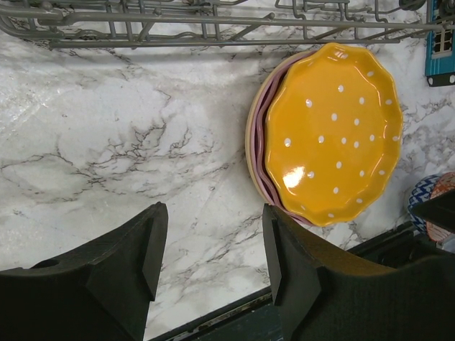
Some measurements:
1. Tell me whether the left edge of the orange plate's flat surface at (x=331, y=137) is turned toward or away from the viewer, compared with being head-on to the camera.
Toward.
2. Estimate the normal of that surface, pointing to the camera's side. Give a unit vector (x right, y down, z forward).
(0.41, 0.16, -0.90)
